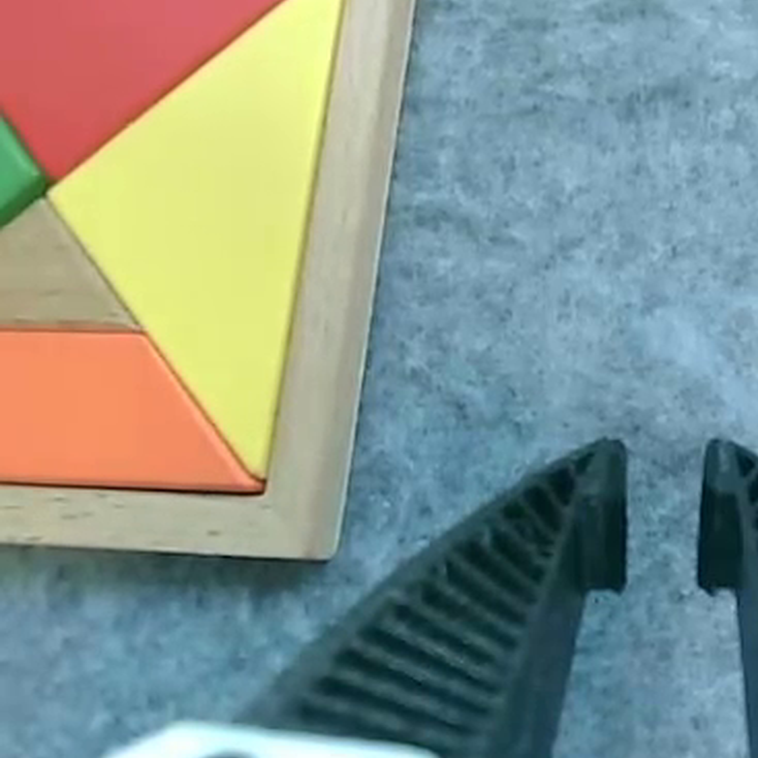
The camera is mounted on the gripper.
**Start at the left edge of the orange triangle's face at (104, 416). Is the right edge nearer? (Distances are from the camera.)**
yes

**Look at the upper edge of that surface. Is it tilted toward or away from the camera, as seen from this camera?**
away

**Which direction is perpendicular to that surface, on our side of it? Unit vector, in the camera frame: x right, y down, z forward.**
(-0.38, -0.19, -0.90)

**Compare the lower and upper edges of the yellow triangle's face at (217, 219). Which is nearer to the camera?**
lower

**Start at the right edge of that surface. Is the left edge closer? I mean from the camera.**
no

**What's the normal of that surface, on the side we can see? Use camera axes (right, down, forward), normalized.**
(-0.37, -0.21, -0.90)

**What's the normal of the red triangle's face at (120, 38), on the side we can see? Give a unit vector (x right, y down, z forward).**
(-0.39, -0.21, -0.90)

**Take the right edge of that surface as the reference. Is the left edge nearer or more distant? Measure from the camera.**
more distant

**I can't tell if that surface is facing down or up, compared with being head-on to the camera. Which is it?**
up

